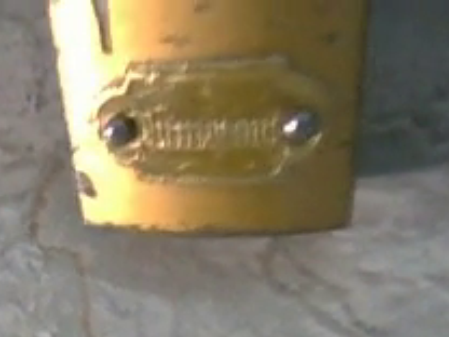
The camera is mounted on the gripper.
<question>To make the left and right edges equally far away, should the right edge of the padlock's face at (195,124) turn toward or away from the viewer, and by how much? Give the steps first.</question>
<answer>Normal (right, down, forward): (-0.10, 0.36, -0.93)
Result: turn it away from the viewer by 8°</answer>
